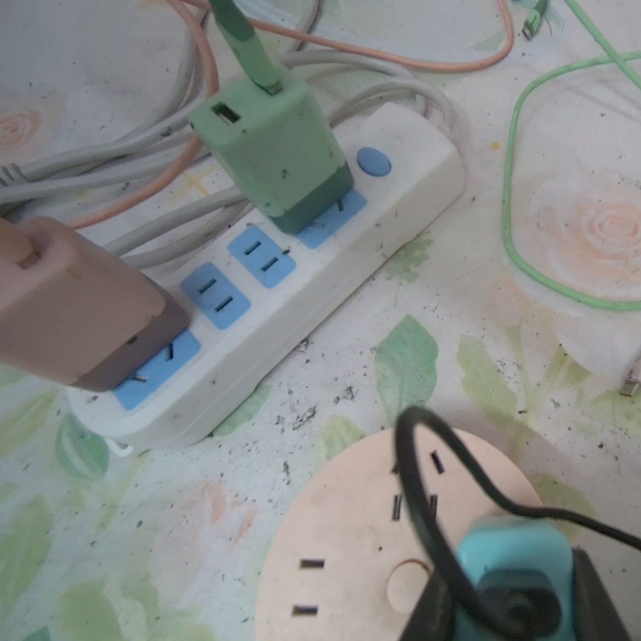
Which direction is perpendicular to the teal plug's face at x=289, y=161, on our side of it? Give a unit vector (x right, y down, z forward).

x=0.54, y=0.54, z=-0.64

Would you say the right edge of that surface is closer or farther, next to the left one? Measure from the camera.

Farther

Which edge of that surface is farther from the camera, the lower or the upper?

Lower

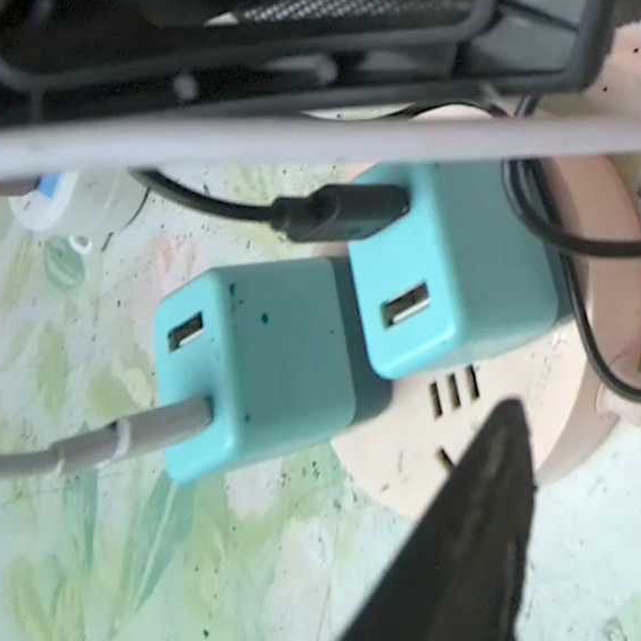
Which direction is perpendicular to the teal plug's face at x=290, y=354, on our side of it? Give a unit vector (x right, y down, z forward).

x=0.55, y=-0.24, z=-0.80

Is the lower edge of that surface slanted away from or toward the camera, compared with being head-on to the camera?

Toward

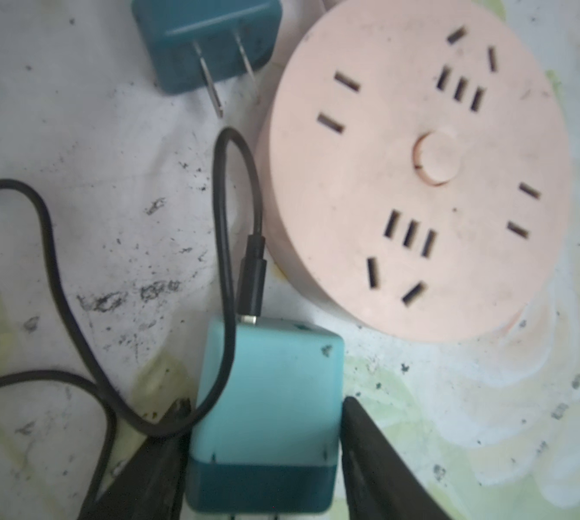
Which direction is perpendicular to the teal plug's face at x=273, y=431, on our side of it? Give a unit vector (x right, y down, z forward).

x=0.19, y=-0.10, z=-0.98

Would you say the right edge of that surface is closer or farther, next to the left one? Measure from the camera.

Farther

